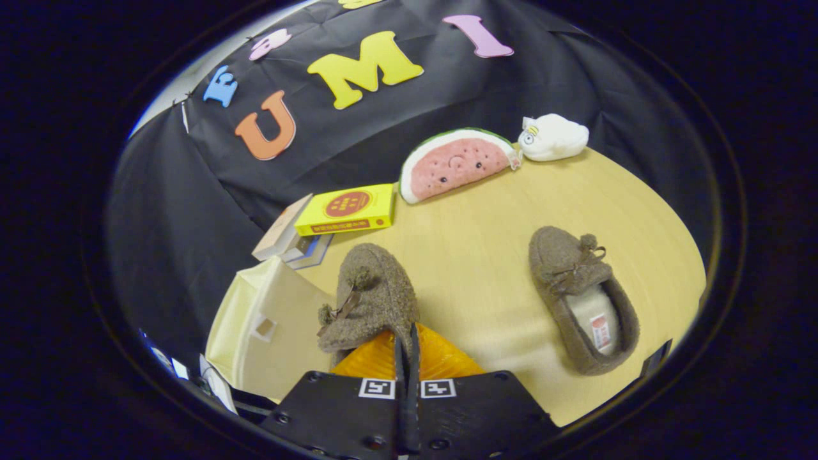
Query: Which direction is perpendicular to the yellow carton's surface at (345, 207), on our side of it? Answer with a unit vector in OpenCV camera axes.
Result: (-0.12, -0.69, -0.71)
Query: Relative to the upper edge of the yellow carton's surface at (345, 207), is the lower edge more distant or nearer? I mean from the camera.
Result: Nearer
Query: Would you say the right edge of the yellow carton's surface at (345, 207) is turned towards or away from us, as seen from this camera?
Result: Towards
